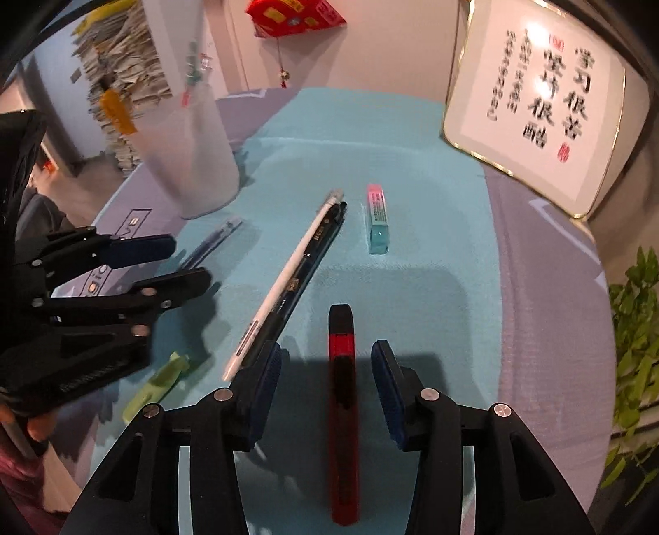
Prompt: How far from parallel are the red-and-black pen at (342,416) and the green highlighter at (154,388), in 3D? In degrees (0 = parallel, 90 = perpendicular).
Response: 45°

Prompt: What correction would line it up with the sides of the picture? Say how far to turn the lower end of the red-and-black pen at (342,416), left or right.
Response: turn it 1° left

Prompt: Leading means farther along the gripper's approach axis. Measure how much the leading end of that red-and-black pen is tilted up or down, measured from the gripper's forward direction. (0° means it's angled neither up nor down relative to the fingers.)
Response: 46° up

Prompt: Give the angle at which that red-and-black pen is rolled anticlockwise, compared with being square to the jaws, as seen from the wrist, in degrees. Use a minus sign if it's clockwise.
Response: 1

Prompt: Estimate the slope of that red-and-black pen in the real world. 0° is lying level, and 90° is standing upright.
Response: 0°

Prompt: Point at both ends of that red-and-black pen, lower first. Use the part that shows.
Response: (344,525) and (339,304)

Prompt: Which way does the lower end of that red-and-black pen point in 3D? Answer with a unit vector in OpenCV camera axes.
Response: [0.02, 0.85, -0.53]

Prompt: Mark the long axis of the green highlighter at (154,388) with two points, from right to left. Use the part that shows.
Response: (188,356) and (122,419)

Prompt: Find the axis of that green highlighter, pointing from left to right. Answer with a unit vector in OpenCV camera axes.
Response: [0.69, -0.60, 0.41]

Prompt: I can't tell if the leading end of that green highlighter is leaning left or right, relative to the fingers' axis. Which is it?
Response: right

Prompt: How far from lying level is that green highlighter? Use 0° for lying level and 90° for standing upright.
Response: 5°

